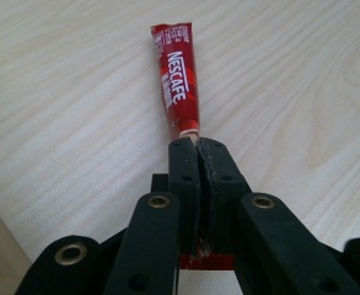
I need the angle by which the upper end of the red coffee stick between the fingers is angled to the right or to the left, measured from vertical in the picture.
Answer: To the left by 6°.
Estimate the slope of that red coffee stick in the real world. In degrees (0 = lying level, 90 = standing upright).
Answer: 8°.
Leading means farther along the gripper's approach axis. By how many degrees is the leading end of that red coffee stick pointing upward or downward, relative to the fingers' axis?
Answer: Upward by 51°.
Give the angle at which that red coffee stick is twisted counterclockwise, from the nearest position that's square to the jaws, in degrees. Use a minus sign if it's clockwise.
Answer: 6
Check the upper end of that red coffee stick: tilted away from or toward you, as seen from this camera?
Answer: Away from me.
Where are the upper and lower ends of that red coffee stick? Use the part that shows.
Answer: (172, 23) and (184, 144)
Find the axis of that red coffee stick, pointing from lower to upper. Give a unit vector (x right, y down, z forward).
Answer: (-0.09, -0.94, 0.34)
